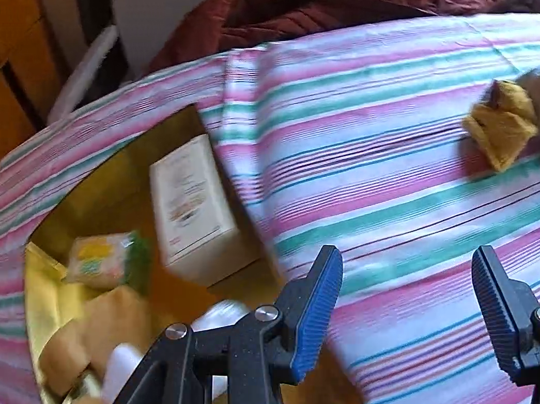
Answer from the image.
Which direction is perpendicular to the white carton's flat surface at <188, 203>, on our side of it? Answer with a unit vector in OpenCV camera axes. [-0.33, -0.49, -0.80]
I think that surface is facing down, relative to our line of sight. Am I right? no
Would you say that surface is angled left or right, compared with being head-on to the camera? left
